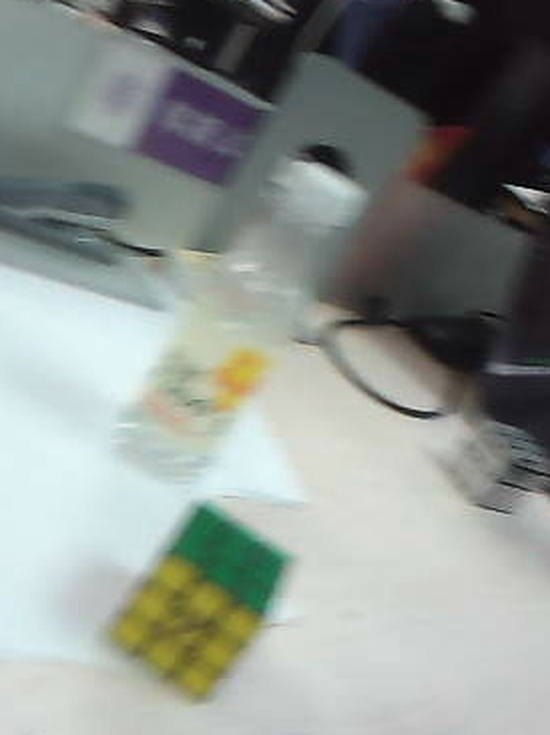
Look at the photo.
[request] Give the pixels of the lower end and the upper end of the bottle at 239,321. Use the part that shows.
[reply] 150,470 and 330,168
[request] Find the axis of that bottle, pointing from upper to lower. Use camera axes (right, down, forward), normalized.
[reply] (-0.51, 0.83, 0.24)
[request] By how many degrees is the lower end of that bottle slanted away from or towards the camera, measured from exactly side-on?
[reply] 13 deg away
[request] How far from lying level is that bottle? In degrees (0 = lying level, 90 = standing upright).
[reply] 82 deg
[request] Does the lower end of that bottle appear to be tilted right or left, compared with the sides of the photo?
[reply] left
